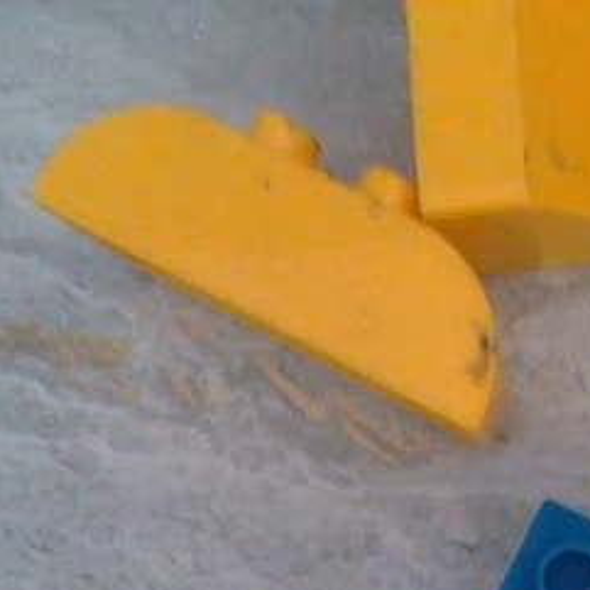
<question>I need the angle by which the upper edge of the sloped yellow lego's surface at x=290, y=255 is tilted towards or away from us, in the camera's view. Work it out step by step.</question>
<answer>Normal (right, down, forward): (-0.26, -0.22, -0.94)
Result: Away from us by 15 degrees.</answer>
